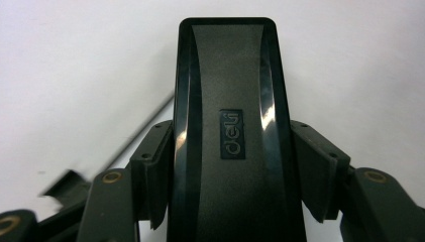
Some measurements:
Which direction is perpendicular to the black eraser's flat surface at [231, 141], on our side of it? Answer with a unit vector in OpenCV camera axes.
(0.01, -0.34, -0.94)
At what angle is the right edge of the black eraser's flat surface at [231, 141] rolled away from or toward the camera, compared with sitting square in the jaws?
0°
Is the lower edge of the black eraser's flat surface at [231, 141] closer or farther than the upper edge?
closer
